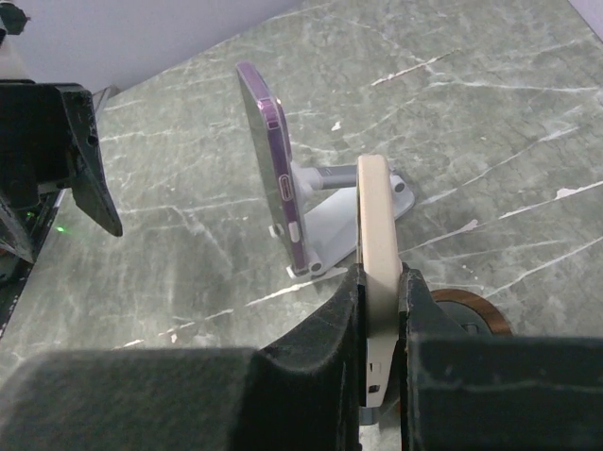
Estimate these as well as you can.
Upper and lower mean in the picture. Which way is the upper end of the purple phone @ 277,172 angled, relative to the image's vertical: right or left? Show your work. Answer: Ends: upper 253,61; lower 300,275
Result: left
